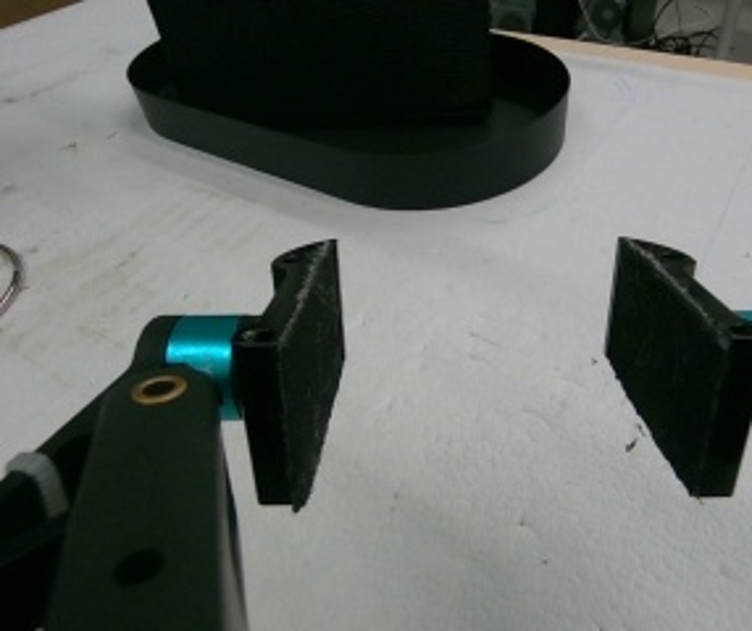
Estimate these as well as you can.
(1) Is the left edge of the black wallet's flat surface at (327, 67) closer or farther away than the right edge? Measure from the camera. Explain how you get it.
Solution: Normal (right, down, forward): (-0.17, 0.60, -0.78)
Result: Farther away.
